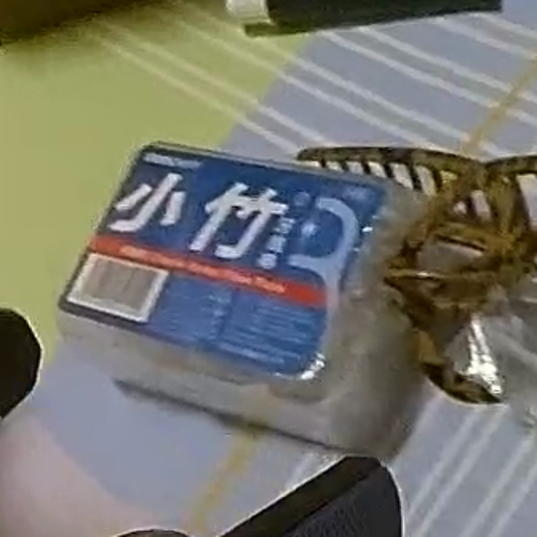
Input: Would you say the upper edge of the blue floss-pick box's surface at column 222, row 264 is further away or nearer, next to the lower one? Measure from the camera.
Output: Further away
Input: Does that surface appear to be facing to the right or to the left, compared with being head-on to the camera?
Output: To the left
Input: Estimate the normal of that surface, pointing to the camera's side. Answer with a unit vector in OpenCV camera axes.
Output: [-0.44, -0.50, -0.75]
